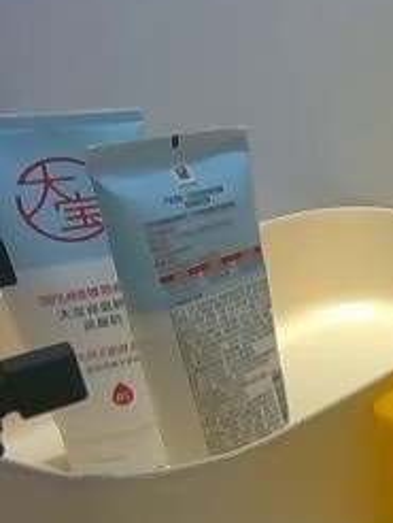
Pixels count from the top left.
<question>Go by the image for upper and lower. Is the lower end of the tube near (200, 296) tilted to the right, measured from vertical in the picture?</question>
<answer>Yes</answer>
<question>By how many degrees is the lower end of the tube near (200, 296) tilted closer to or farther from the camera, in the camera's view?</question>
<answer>8 deg farther</answer>
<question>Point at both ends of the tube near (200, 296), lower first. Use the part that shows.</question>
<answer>(234, 450) and (164, 134)</answer>
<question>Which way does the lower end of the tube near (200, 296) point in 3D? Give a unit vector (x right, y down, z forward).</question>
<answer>[0.17, 0.98, 0.11]</answer>
